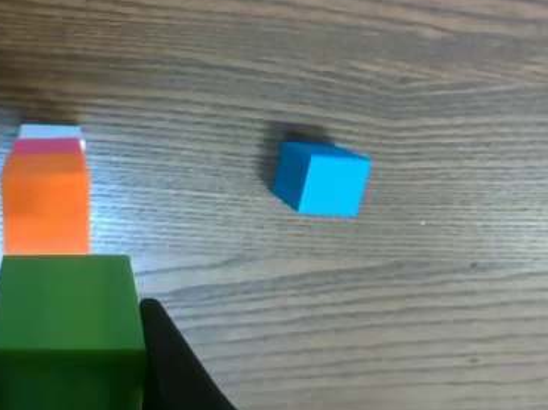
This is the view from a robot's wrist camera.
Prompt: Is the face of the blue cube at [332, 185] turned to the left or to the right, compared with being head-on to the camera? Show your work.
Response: Normal (right, down, forward): (0.40, 0.35, -0.85)
Result: To the right

